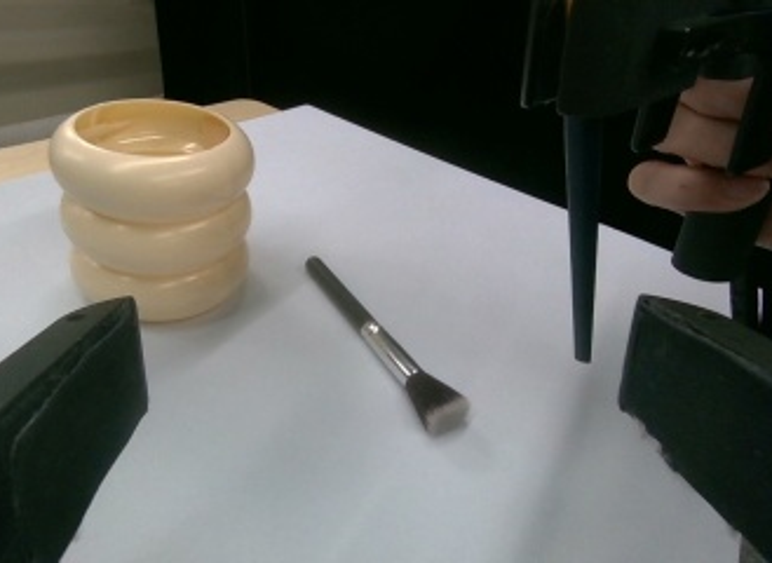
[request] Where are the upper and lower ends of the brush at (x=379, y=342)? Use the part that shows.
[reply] (x=307, y=259) and (x=456, y=429)
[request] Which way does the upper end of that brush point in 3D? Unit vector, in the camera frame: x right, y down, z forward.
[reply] (-0.55, -0.54, 0.63)
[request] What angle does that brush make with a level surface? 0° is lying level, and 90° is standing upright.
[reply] 3 degrees
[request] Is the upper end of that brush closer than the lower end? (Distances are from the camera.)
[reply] no
